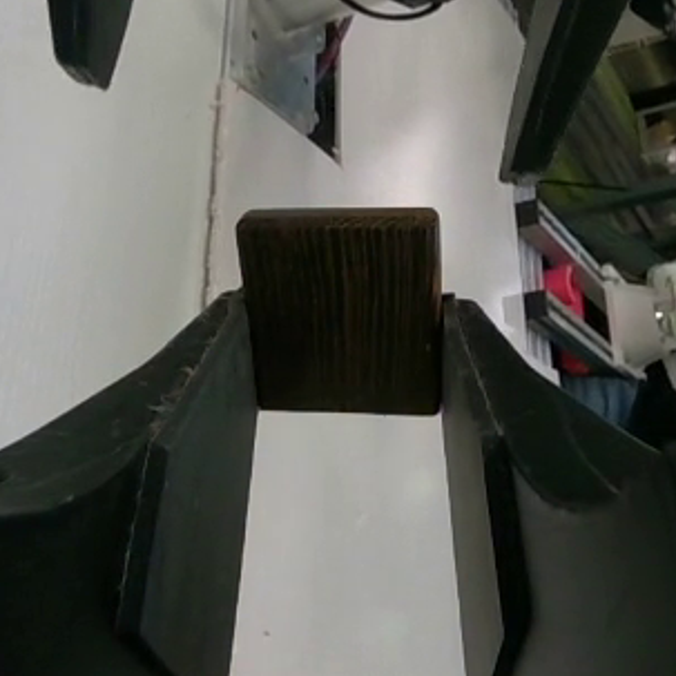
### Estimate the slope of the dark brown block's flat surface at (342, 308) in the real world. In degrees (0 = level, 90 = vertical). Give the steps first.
Normal (right, down, forward): (-0.12, 0.50, -0.86)
Up: (0.85, -0.15, -0.51)
Result: 75 degrees

